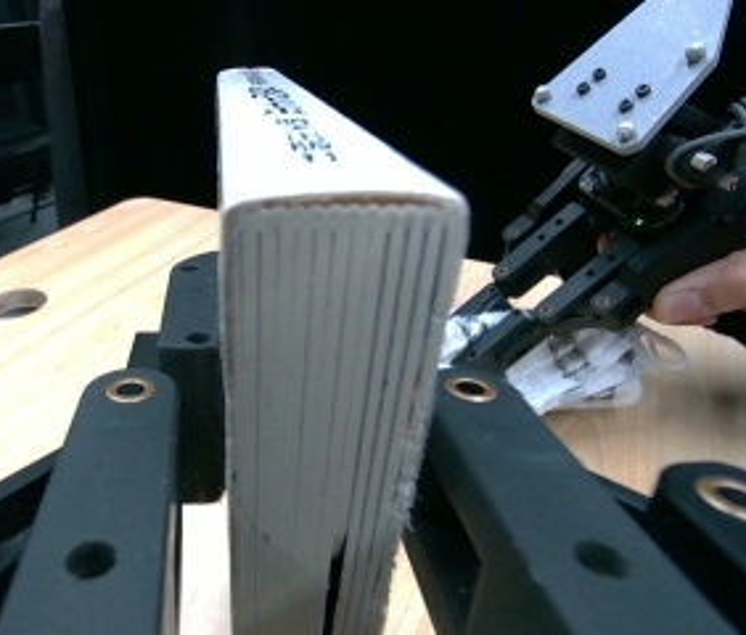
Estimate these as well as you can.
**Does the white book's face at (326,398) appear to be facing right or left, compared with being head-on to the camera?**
Right.

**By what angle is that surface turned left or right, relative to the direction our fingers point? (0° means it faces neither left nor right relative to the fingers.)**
1° left.

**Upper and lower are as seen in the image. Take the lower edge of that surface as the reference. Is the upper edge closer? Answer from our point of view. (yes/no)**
Yes.

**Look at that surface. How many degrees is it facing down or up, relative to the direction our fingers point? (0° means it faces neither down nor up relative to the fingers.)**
10° down.

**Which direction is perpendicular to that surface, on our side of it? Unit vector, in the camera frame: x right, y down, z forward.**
(0.20, 0.46, -0.87)

